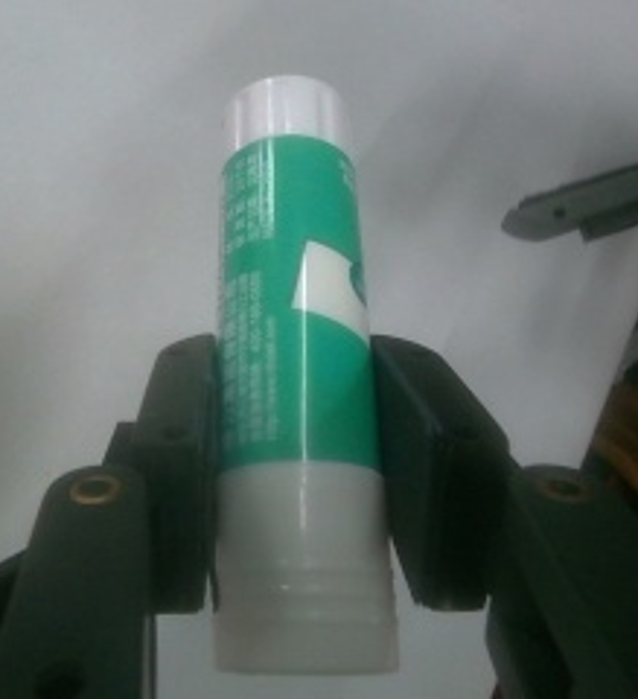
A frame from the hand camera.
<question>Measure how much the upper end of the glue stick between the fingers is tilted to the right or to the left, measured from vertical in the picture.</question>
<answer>Left by 1 degree</answer>
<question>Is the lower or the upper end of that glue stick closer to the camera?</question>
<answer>Lower</answer>
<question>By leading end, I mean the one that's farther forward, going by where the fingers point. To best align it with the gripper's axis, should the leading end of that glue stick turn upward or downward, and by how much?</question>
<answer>Turn it down by 47 degrees</answer>
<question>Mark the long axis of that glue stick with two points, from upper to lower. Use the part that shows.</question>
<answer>291,76 and 305,672</answer>
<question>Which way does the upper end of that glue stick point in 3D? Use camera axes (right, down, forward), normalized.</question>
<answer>x=-0.04, y=-0.90, z=0.43</answer>
